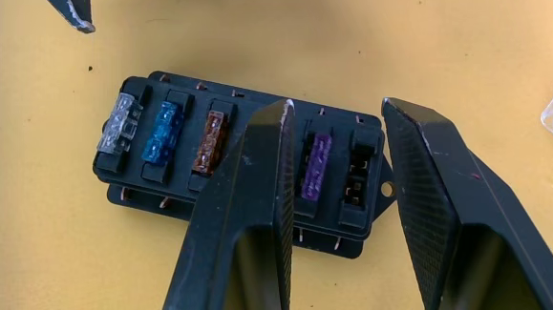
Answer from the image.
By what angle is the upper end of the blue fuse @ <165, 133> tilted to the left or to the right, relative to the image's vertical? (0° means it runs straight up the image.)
20 degrees right

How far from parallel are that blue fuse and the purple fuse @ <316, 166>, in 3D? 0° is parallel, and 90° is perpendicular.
2 degrees

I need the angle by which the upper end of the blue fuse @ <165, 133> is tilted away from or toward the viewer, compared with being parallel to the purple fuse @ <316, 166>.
1 degree toward

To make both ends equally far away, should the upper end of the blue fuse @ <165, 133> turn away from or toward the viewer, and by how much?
turn it 9 degrees toward the viewer

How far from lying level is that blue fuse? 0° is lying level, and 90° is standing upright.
5 degrees

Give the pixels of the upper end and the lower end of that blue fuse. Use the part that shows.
<175, 104> and <154, 164>

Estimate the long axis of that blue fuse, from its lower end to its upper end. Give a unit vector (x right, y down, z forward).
x=0.23, y=-0.96, z=0.17

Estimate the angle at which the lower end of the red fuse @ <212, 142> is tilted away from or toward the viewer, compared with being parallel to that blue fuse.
0 degrees

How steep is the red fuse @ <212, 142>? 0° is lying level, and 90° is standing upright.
4 degrees

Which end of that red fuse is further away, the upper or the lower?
upper

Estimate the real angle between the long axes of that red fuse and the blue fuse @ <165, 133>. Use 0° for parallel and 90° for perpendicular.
3 degrees

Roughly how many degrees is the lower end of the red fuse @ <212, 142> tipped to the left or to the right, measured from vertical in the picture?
14 degrees left

